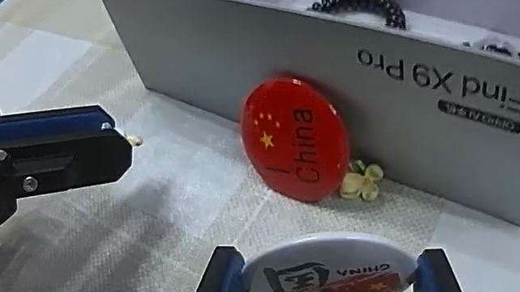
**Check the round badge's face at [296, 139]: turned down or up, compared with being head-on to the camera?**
down

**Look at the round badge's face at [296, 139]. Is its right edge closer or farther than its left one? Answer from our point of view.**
closer

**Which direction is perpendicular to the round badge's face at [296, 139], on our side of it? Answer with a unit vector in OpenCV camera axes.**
x=-0.62, y=0.33, z=-0.71

